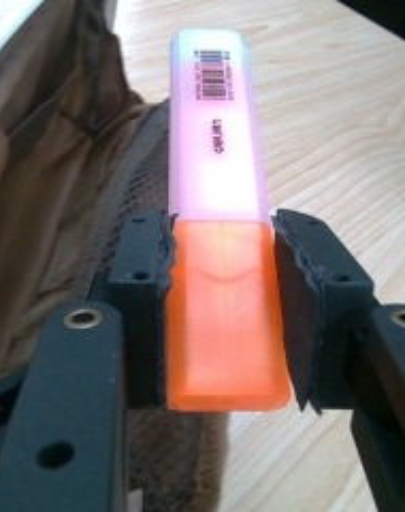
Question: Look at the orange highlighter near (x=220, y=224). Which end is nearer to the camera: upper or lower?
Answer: lower

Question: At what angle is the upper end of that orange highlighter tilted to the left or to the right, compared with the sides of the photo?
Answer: 5 degrees left

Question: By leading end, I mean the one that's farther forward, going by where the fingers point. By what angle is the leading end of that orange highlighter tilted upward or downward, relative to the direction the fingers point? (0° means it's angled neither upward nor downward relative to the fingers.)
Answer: 42 degrees up

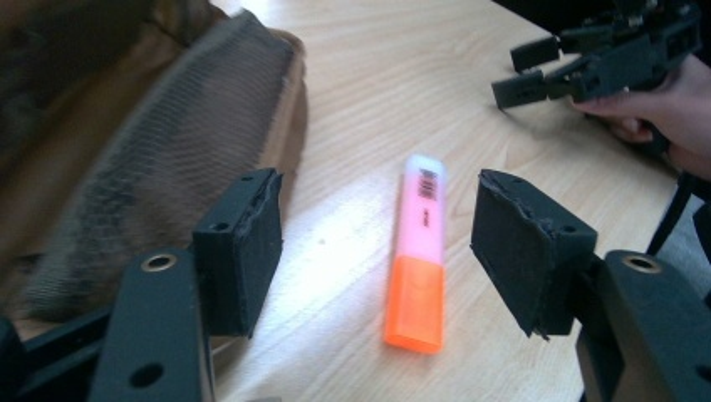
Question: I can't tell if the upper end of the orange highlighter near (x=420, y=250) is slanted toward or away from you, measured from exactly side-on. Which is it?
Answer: away

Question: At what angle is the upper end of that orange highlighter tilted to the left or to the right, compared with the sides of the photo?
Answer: 3 degrees right

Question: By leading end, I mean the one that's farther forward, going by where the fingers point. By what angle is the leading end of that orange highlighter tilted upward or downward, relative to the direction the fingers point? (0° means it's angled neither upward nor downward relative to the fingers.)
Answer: 30 degrees up

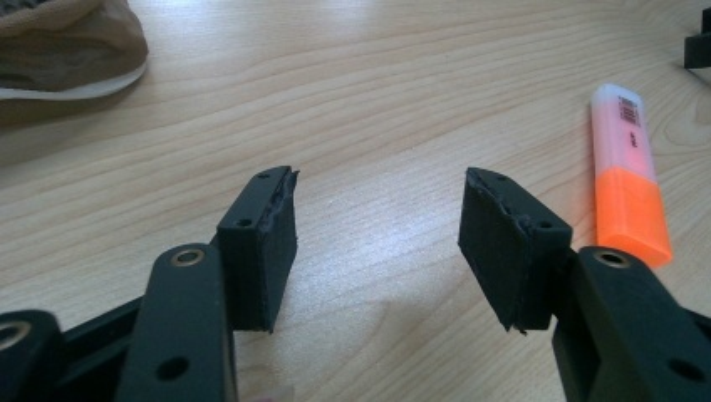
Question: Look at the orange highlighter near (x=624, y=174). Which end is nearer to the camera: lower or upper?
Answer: lower

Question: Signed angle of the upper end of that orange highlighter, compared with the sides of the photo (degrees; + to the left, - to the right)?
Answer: 9

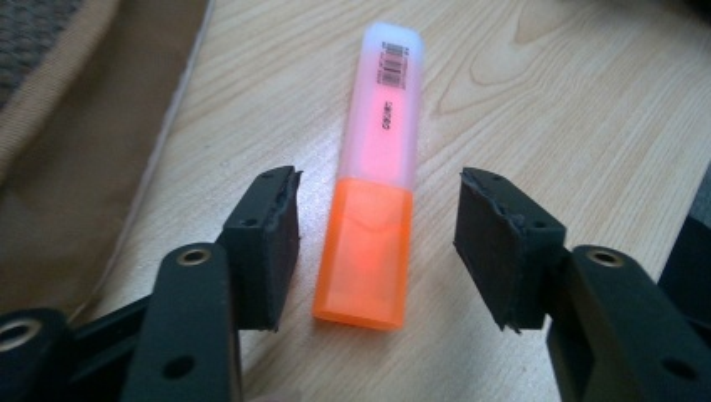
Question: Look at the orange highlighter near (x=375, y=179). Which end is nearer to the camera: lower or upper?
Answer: lower

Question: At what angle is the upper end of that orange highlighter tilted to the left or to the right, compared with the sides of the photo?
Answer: 7 degrees right

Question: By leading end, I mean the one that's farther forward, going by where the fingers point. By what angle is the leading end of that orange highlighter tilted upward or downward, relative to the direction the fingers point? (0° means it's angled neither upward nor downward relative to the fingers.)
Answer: 43 degrees up

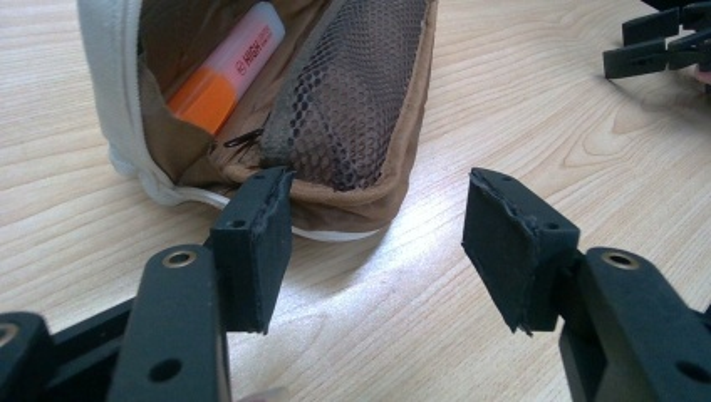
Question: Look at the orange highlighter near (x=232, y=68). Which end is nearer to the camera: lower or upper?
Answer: lower

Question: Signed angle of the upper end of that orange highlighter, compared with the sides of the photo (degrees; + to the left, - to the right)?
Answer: -39

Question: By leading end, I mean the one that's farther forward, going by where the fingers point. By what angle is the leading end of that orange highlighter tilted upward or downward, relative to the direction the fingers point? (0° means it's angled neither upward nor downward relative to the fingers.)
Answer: 35 degrees up

